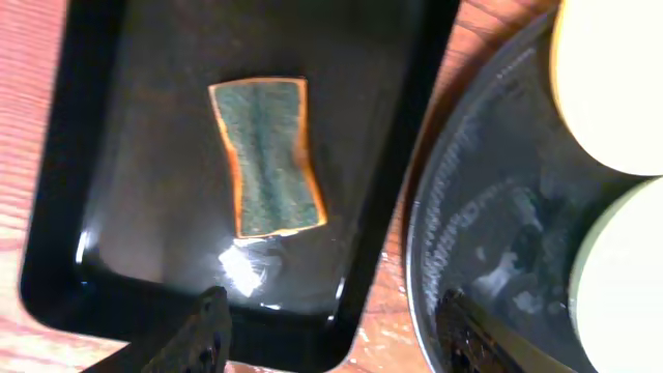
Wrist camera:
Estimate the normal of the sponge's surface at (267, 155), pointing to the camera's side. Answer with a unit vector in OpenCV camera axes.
[0.08, 0.14, -0.99]
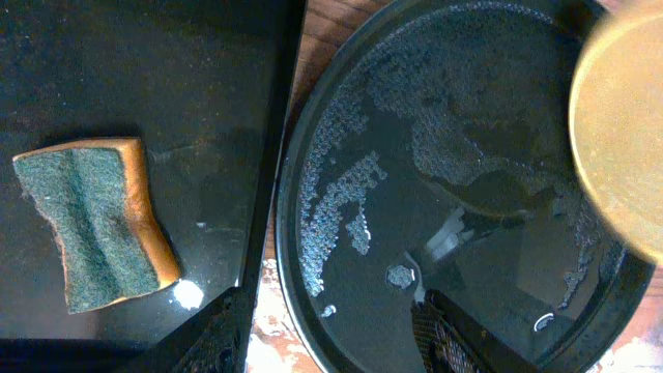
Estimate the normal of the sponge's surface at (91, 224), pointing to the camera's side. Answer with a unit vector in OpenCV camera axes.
[0.29, 0.10, -0.95]
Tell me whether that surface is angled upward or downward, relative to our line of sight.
down
